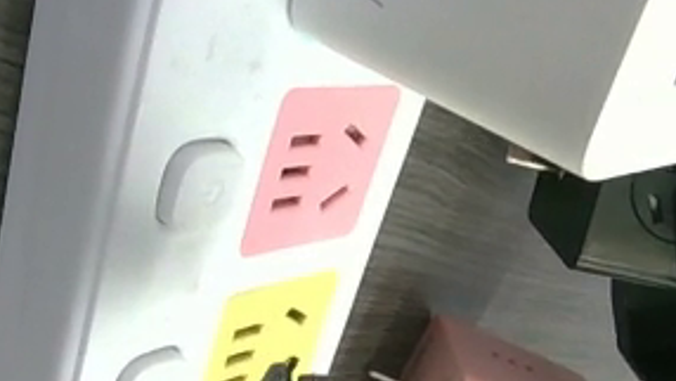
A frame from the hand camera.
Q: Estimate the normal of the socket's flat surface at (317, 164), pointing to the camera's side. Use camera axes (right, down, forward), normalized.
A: [0.71, 0.45, -0.54]
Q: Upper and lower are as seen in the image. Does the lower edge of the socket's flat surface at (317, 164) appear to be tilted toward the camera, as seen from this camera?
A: No.
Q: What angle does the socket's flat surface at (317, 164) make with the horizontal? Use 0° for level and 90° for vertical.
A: 0 degrees.
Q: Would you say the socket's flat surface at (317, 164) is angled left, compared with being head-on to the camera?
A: No.
